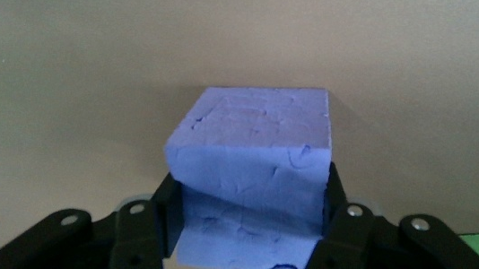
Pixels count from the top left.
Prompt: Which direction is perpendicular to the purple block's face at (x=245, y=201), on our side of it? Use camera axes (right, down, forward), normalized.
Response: (-0.17, 0.44, -0.88)

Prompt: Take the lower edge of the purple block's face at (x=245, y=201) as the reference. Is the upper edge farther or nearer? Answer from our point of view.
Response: Nearer

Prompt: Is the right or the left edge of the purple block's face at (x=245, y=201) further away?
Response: Left

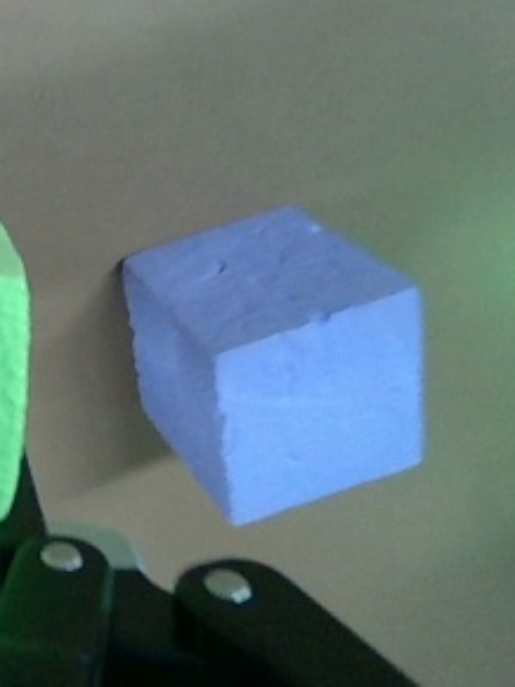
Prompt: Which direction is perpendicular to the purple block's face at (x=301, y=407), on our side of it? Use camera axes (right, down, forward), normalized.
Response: (0.50, 0.46, -0.73)

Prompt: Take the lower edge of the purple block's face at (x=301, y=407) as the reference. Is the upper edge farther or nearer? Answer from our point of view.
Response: Nearer

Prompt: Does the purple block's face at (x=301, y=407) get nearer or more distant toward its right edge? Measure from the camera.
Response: More distant

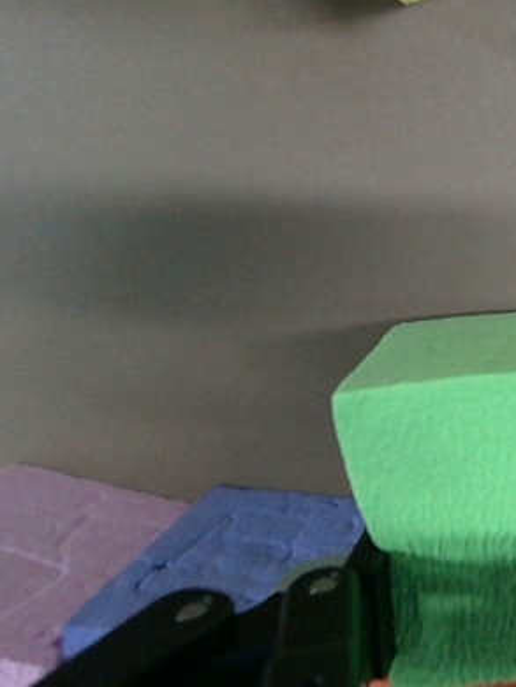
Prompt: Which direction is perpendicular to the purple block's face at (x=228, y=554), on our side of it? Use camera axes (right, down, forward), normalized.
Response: (-0.02, -0.97, -0.26)

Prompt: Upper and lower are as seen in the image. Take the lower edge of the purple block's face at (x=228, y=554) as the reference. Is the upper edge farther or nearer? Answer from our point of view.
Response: Farther

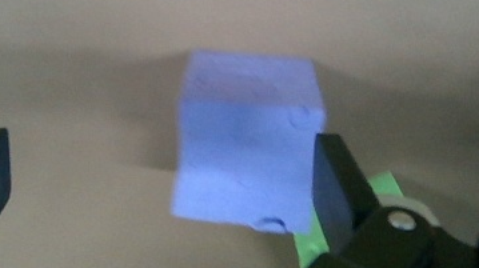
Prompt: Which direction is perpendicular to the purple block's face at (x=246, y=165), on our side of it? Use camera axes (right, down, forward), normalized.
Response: (-0.06, 0.45, -0.89)

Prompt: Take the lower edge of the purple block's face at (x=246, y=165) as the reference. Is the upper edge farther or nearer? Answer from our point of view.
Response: Nearer

